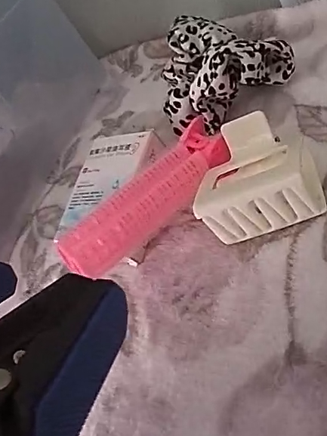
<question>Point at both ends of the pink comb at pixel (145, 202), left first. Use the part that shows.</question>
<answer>(71, 271) and (221, 135)</answer>
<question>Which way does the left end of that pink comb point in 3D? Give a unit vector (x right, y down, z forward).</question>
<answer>(-0.69, 0.64, -0.33)</answer>
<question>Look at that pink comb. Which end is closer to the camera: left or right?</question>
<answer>the left end</answer>
